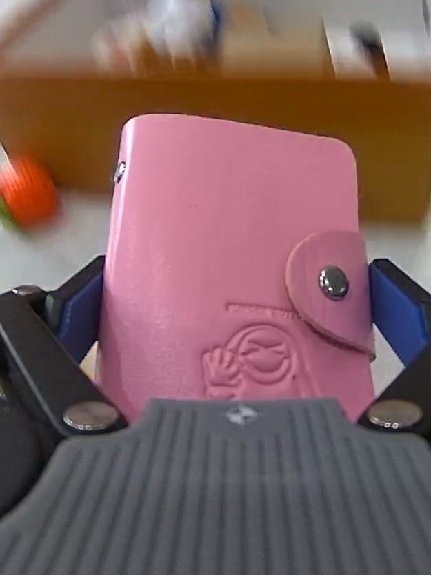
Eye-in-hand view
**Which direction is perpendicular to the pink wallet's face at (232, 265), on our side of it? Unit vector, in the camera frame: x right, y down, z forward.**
(0.10, -0.30, -0.95)

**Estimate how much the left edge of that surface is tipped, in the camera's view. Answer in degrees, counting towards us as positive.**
8

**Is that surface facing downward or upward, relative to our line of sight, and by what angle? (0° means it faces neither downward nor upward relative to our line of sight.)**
Up by 20°.

